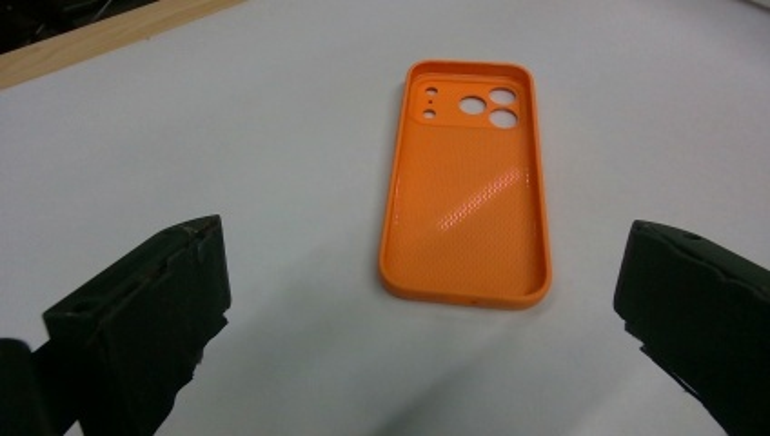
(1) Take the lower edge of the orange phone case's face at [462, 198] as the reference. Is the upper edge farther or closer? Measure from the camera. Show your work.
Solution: Normal (right, down, forward): x=-0.04, y=-0.54, z=-0.84
Result: Farther
